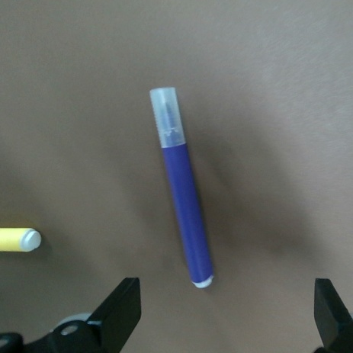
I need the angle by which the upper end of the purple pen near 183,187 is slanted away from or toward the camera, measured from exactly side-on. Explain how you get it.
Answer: Ends: upper 162,87; lower 205,288
Axis, lower to upper (right, down, forward): (-0.21, -0.97, -0.14)
Result: Toward by 11 degrees
